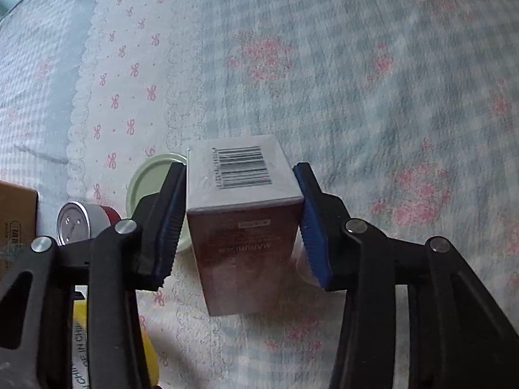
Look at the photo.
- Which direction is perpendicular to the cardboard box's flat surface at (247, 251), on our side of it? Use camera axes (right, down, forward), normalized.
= (0.17, 0.69, -0.71)
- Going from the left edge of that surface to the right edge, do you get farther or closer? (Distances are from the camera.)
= farther
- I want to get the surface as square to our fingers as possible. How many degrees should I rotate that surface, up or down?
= turn it 10° up
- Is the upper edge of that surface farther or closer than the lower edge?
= closer
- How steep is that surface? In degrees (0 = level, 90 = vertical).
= 55°
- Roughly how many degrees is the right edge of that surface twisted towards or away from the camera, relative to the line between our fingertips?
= 6° away from the camera
